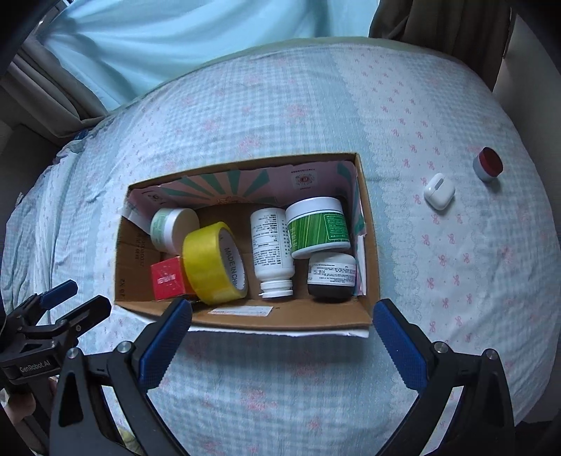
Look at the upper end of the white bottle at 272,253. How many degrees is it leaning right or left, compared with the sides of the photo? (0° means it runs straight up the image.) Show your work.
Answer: Ends: upper 265,208; lower 279,297
Result: Left by 9 degrees.
